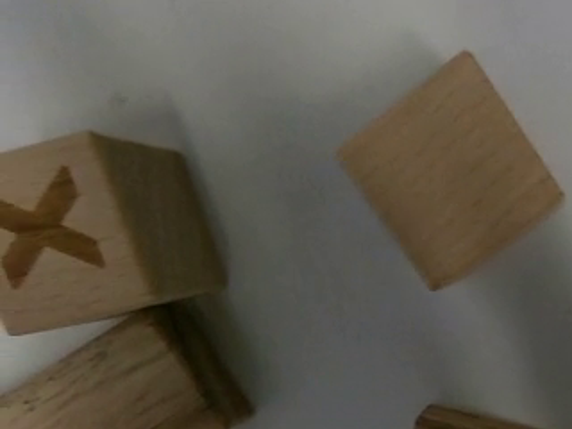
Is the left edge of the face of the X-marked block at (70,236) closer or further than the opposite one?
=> further
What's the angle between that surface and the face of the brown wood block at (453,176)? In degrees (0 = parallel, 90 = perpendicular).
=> 3 degrees
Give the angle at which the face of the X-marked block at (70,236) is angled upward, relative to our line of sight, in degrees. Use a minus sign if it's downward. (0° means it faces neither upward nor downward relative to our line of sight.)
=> -5
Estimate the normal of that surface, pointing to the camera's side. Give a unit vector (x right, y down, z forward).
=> x=-0.31, y=0.02, z=-0.95
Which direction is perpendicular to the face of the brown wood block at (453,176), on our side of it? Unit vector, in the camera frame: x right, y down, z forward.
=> x=-0.36, y=0.03, z=-0.93
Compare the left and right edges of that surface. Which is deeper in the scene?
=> left
